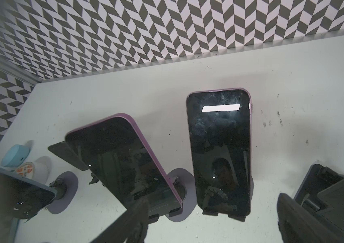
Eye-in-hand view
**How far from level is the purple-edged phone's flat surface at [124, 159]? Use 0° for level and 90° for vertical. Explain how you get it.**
Normal (right, down, forward): x=-0.09, y=0.38, z=-0.92
Up: x=-0.43, y=-0.41, z=-0.80
Result: 51 degrees.

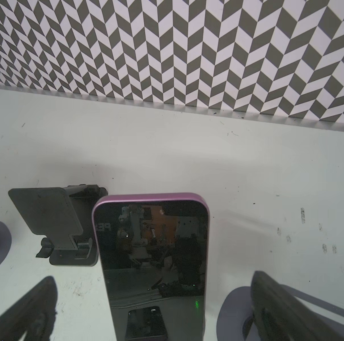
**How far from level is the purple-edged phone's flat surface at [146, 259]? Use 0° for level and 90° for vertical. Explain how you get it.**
Normal (right, down, forward): x=0.12, y=0.30, z=-0.95
Up: x=-0.02, y=-0.54, z=-0.84
Result: 51 degrees.

